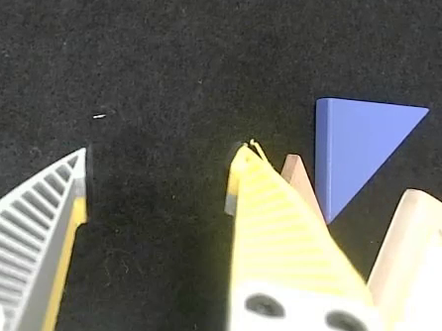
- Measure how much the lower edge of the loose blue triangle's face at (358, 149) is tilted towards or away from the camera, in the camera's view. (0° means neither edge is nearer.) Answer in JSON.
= {"direction": "away", "degrees": 2}
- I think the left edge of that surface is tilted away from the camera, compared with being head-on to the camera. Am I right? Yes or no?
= no
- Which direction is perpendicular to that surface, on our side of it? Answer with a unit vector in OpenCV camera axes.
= [0.42, 0.07, -0.91]
